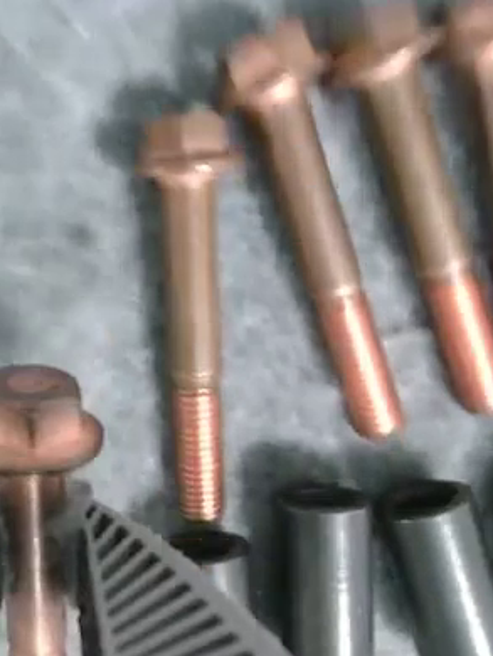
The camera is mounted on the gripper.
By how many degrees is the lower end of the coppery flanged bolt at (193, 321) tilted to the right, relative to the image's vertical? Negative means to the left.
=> 2
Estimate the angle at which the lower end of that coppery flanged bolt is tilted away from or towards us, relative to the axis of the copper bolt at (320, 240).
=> towards us by 2 degrees
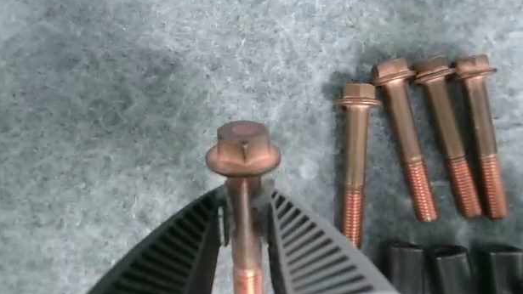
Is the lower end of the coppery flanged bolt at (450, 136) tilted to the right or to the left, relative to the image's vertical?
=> to the right
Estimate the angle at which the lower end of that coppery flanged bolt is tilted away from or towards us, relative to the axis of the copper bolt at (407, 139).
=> away from us by 1 degree
